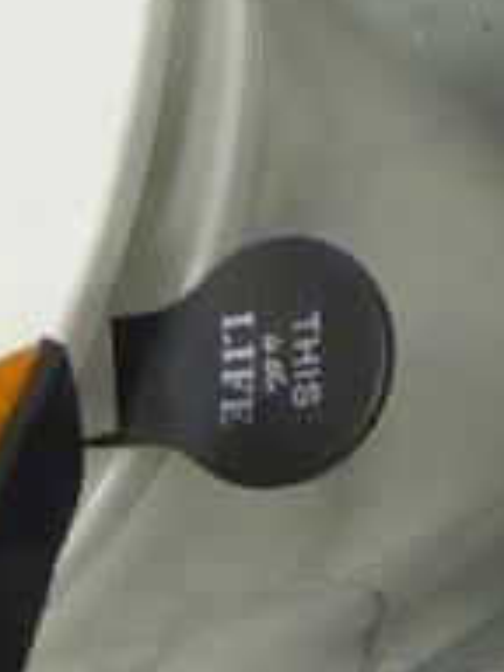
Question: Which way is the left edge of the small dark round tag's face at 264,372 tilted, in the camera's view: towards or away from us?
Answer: Away from us

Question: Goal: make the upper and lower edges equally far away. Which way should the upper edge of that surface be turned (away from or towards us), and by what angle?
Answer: Turn it towards us by 13°

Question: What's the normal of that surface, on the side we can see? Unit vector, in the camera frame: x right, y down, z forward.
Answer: (-0.69, -0.20, -0.70)

